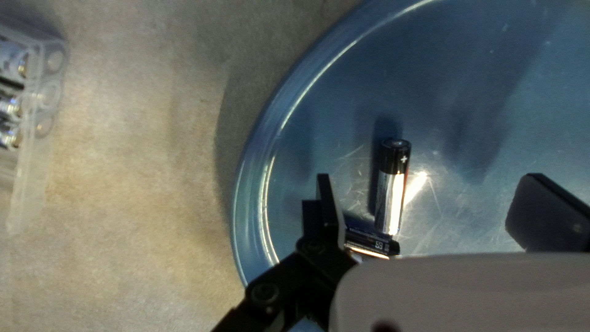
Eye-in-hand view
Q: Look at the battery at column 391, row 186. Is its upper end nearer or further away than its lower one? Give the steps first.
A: Ends: upper column 396, row 138; lower column 387, row 234
Axis, lower to upper (right, down, forward): x=-0.04, y=-0.92, z=-0.39
Result: Nearer.
